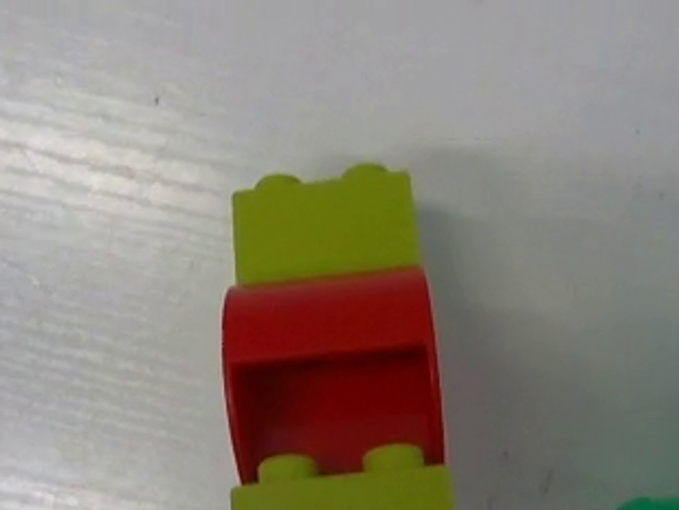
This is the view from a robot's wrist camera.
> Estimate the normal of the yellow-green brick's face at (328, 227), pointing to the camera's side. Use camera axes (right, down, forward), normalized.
x=-0.11, y=-0.46, z=-0.88
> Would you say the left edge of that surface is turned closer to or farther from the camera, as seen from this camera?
Farther from the camera.
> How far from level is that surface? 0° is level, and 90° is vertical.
25 degrees.
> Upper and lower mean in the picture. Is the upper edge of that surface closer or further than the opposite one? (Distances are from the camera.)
Further.
